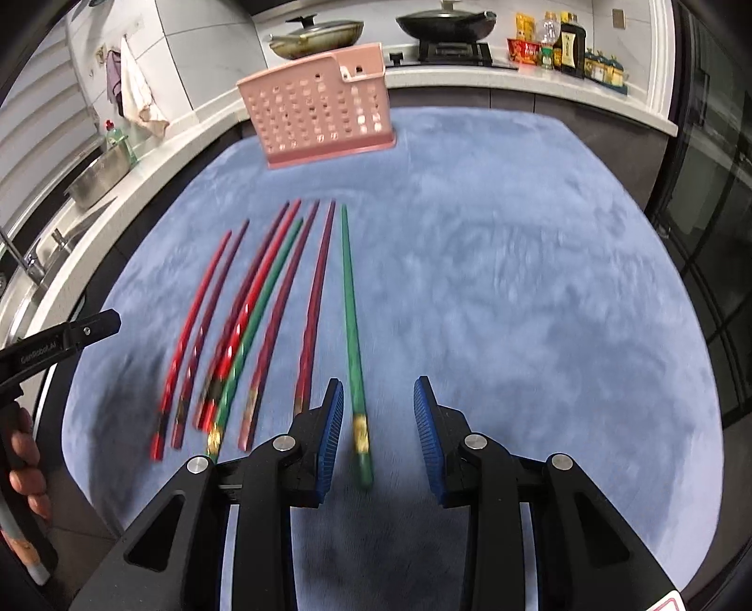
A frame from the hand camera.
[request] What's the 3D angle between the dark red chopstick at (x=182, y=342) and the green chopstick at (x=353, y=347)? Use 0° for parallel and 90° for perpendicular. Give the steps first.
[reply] Ends: lower (x=156, y=460); upper (x=229, y=230)
Axis, upper to lower (right, down, forward): x=0.00, y=0.81, z=-0.59
Other ends: upper (x=344, y=205); lower (x=367, y=488)
Other axis, lower to upper: x=-0.11, y=-0.79, z=0.60
Result: 6 degrees
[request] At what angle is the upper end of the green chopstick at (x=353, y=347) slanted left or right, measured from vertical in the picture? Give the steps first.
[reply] Ends: upper (x=344, y=205); lower (x=367, y=488)
Result: 5 degrees left
